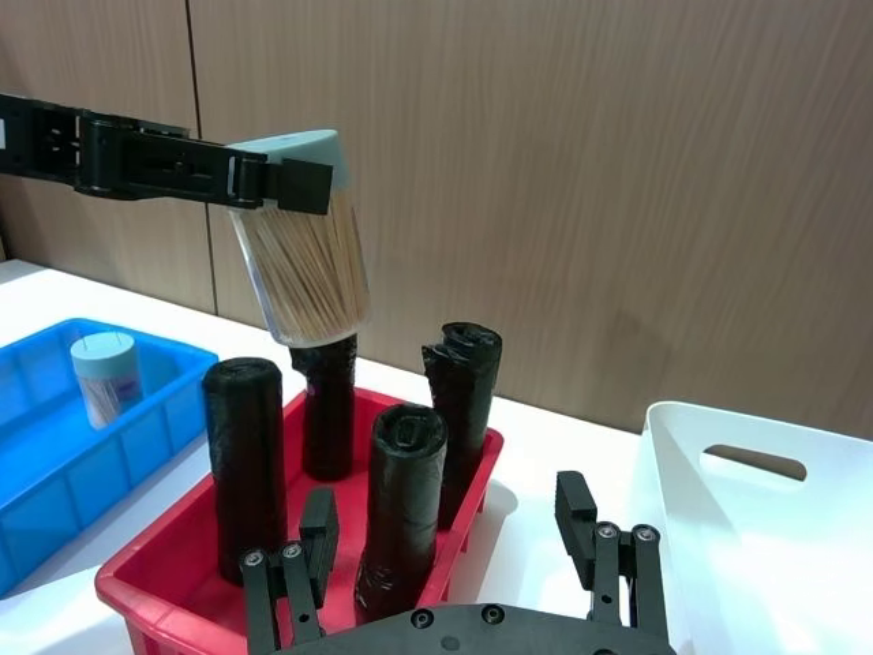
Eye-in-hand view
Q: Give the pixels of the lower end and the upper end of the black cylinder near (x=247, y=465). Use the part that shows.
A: (x=255, y=581) and (x=240, y=358)
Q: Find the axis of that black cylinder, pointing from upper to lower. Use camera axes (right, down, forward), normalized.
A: [-0.10, 0.90, 0.42]
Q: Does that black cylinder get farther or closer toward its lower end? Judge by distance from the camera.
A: farther
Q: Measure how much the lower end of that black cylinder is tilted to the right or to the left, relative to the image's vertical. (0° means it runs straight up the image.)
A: to the right by 4 deg
